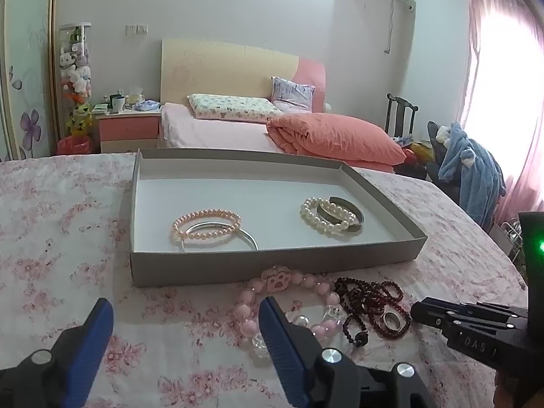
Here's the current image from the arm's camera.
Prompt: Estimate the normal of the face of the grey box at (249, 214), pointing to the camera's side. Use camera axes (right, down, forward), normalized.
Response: [0.23, -0.84, -0.49]

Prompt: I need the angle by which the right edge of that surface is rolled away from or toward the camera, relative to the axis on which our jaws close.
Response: Away by 3 degrees.

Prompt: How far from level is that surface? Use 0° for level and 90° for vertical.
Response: 0 degrees.

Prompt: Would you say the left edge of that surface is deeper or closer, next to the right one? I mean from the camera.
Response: Closer.

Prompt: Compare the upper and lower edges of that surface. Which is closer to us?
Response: Lower.

